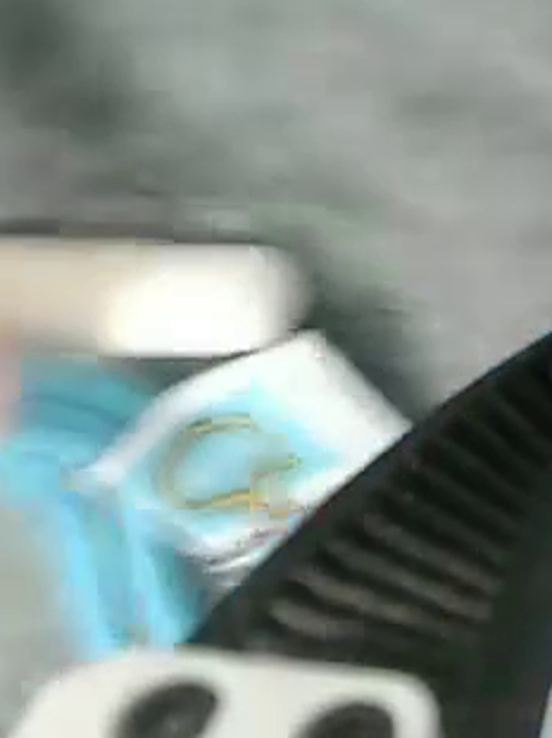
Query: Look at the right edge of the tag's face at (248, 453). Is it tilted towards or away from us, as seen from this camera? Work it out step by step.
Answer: Normal (right, down, forward): x=-0.27, y=0.61, z=-0.75
Result: Towards.
